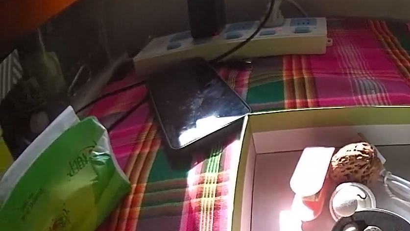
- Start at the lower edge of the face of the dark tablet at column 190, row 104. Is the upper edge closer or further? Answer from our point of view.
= Further
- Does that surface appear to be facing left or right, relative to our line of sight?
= Left
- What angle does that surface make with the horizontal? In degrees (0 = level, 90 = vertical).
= 1 degree
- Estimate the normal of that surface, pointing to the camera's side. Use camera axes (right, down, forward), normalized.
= (-0.26, -0.81, -0.53)
